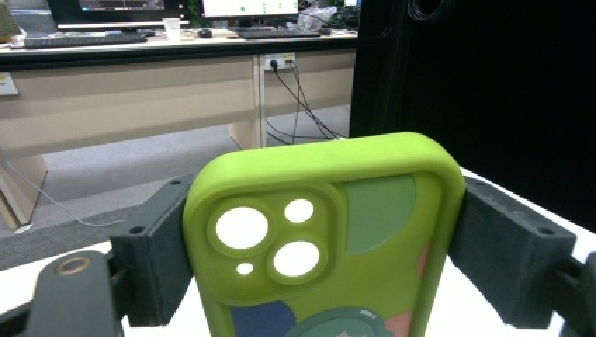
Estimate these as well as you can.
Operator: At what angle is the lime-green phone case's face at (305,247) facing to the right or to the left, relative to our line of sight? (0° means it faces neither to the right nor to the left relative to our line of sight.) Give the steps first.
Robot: Normal (right, down, forward): [0.16, 0.37, -0.91]
Result: 13 degrees right
